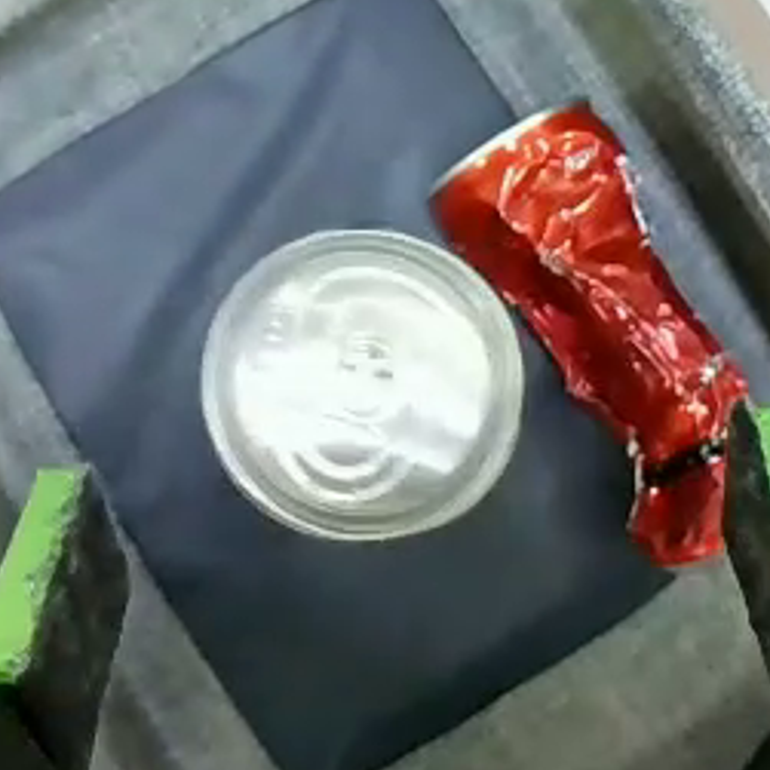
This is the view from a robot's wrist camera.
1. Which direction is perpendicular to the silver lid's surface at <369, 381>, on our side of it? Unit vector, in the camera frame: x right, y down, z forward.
(0.04, 0.02, -1.00)
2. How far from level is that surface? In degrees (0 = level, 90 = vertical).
3°
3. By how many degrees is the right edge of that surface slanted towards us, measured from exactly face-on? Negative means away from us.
-1
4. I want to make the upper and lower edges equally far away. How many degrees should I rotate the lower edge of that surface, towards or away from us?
turn it towards us by 1°
